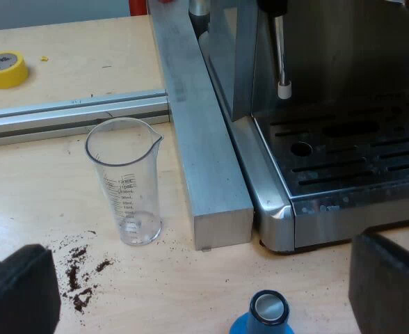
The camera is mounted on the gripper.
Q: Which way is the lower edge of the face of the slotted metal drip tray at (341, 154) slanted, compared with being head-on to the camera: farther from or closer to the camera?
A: closer
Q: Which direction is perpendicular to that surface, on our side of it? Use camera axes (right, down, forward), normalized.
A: x=-0.01, y=-0.69, z=-0.72
